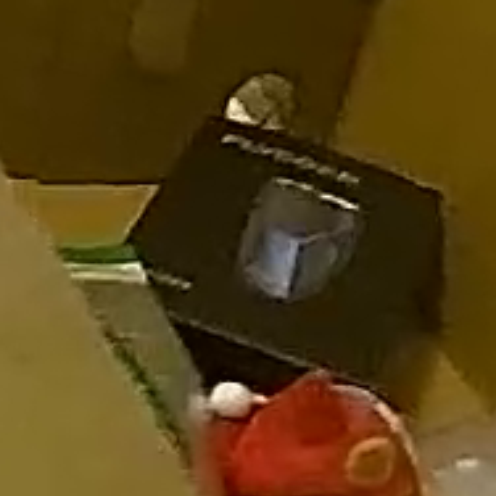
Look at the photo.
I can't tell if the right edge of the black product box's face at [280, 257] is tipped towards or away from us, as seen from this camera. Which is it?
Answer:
away
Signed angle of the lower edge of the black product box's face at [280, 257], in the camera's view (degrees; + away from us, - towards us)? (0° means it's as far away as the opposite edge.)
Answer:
-60
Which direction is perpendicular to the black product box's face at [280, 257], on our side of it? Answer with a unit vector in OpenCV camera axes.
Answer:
[0.25, -0.84, -0.49]
